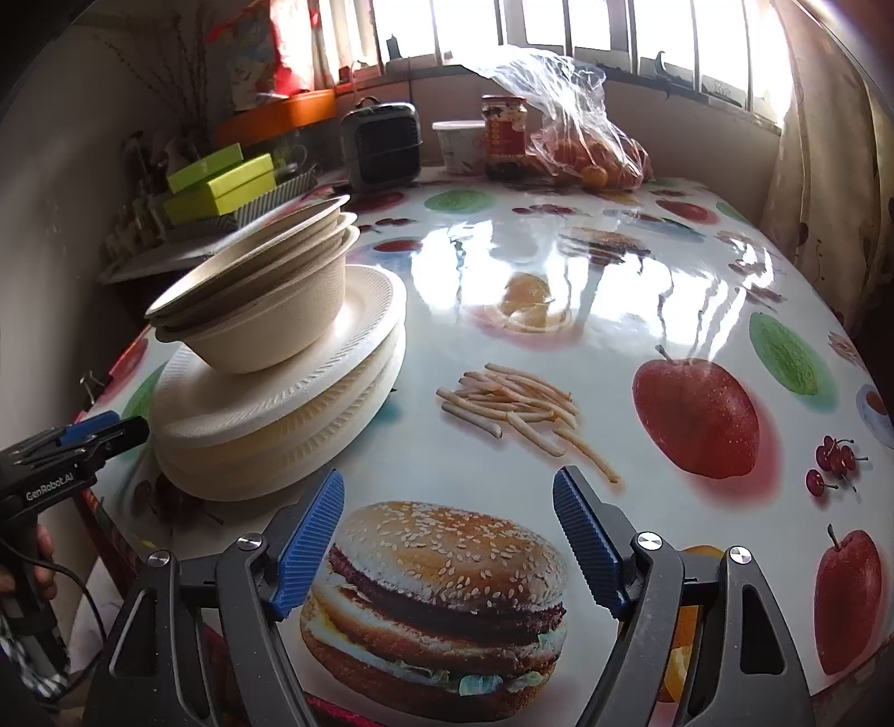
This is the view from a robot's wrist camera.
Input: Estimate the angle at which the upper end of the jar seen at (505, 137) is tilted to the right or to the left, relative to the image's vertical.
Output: left by 1 deg
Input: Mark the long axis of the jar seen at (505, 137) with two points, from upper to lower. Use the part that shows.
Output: (504, 95) and (505, 180)
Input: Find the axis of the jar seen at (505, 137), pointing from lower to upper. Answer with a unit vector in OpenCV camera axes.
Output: [-0.07, -0.71, -0.70]
